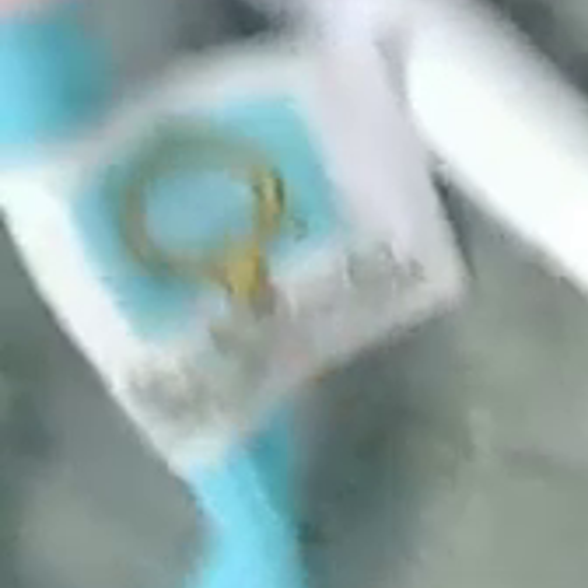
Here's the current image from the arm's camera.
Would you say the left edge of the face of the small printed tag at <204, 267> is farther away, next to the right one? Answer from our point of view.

No.

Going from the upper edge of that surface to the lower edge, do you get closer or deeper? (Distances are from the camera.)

Deeper.

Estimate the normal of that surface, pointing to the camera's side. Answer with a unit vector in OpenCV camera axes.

[0.42, 0.18, -0.89]

